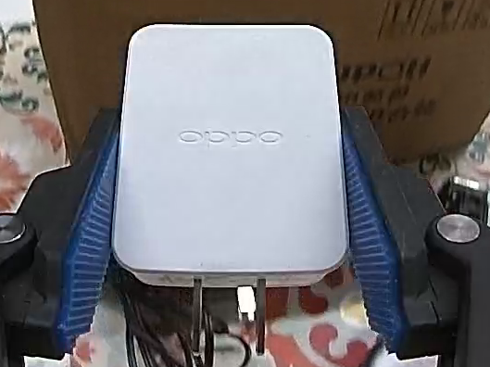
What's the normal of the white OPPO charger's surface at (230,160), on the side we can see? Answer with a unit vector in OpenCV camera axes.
[0.06, -0.21, -0.97]

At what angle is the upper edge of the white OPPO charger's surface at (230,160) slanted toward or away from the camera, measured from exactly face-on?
15° away

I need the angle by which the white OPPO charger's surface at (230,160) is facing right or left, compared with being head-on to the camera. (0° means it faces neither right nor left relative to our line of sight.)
2° right

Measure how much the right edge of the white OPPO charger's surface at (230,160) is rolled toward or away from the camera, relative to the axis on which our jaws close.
1° away

